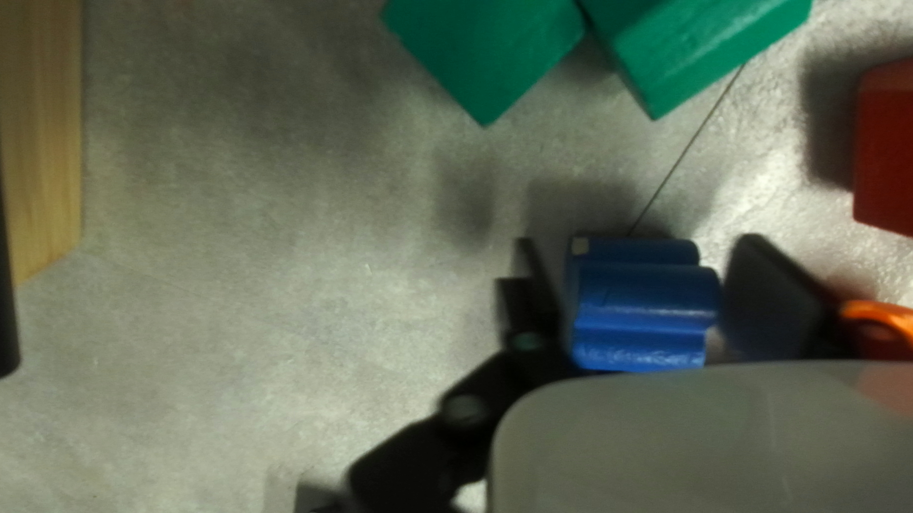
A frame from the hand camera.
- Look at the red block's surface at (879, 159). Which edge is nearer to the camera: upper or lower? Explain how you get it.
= Normal (right, down, forward): x=-0.93, y=0.35, z=-0.14
Result: Upper
